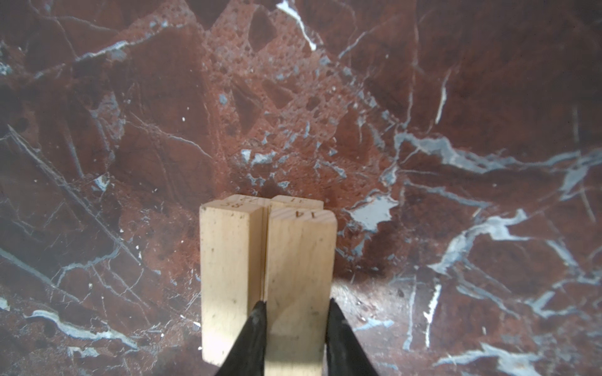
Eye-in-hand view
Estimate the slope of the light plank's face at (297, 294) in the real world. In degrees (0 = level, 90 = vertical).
8°
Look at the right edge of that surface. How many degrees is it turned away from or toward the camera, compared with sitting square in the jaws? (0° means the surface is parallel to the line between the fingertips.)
toward by 7°
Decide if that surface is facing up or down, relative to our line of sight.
down
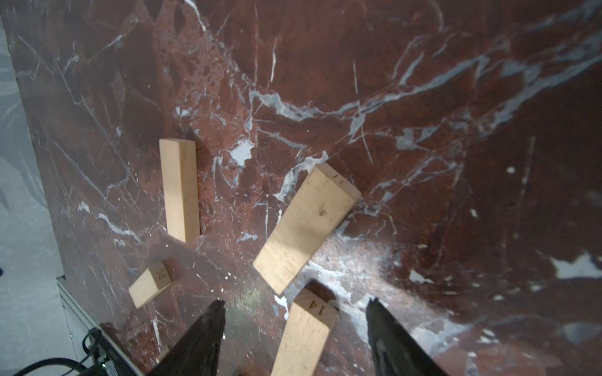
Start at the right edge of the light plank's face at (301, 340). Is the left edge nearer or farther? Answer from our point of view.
farther
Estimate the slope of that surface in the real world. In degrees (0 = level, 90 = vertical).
1°
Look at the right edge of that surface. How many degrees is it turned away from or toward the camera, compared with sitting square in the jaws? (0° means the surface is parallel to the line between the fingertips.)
toward by 32°
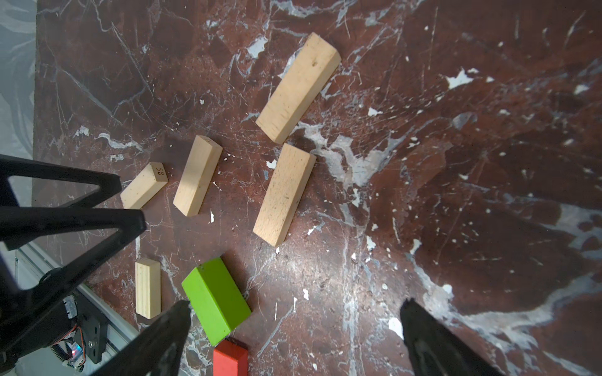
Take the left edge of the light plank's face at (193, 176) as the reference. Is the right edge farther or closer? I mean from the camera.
closer
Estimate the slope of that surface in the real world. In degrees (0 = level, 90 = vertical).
1°
